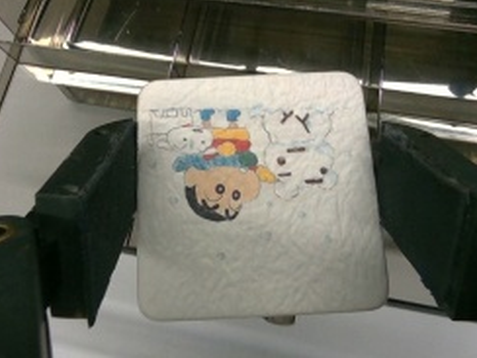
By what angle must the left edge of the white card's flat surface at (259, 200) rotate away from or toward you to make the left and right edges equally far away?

Turn it away from me by 4 deg.

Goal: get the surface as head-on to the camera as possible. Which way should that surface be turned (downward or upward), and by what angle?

Turn it down by 4 deg.

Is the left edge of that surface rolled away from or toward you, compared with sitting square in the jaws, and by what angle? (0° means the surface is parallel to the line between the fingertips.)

Away by 2 deg.

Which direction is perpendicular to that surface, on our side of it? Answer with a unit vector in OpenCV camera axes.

[0.02, -0.11, -0.99]

